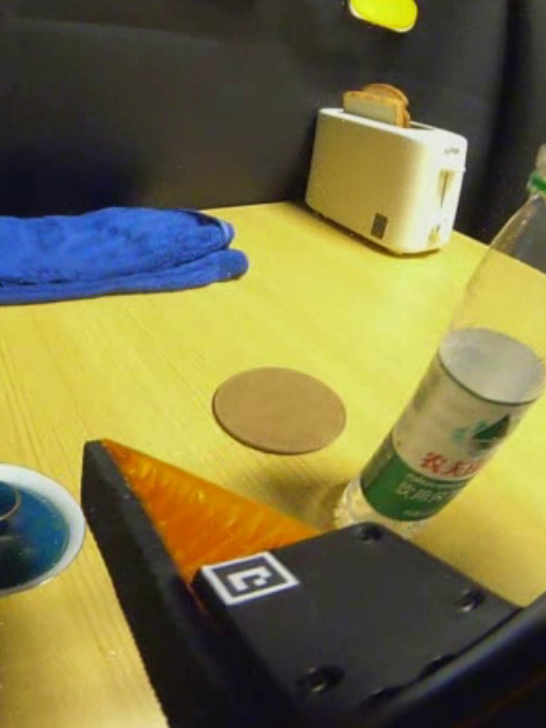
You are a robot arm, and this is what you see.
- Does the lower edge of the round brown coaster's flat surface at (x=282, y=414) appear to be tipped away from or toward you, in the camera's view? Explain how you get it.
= Normal (right, down, forward): (0.26, -0.78, -0.58)
Result: toward
